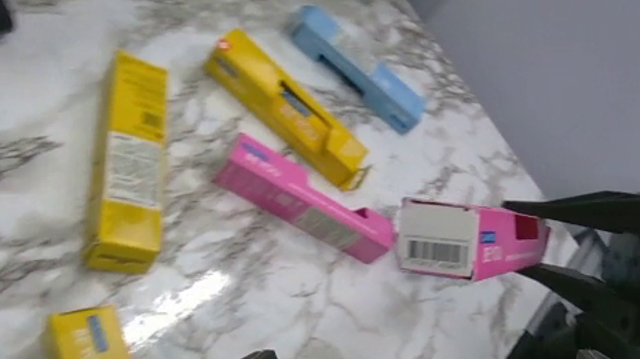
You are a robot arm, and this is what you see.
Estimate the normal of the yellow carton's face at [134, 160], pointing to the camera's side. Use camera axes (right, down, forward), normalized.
x=0.53, y=-0.50, z=-0.69

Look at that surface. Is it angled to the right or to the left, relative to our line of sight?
right

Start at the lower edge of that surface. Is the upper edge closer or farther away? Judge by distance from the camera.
farther away

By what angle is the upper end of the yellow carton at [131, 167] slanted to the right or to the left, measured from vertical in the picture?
right by 7°

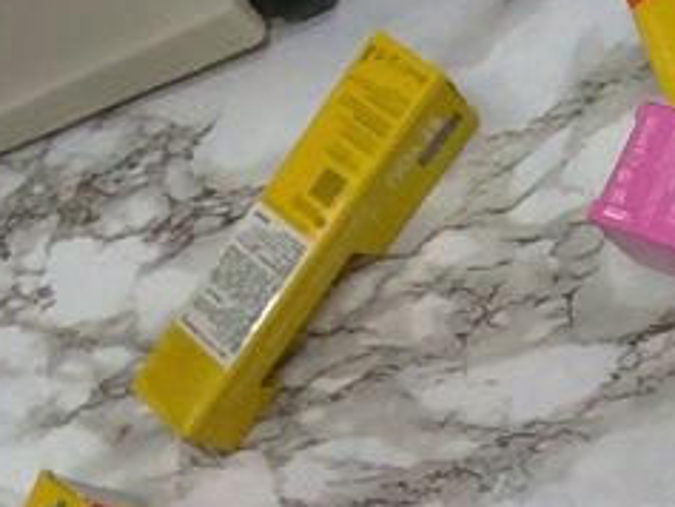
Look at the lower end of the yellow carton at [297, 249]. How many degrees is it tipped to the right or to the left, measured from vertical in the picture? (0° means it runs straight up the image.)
left by 36°

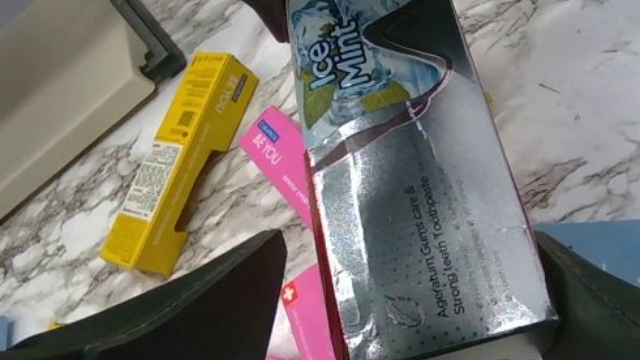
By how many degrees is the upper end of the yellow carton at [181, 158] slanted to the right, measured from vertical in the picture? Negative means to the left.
27

